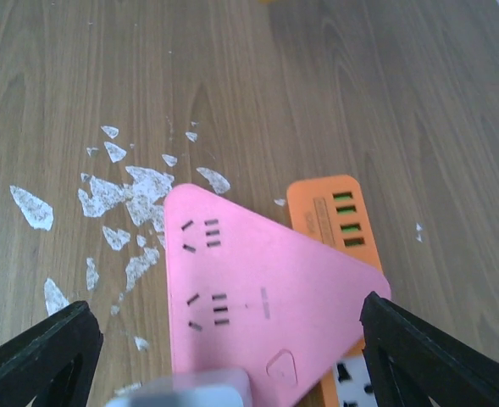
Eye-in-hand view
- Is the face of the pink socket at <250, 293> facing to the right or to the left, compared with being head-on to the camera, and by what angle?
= left by 1°
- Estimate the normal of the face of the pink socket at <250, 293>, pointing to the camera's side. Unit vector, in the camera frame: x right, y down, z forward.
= [-0.02, -0.34, -0.94]
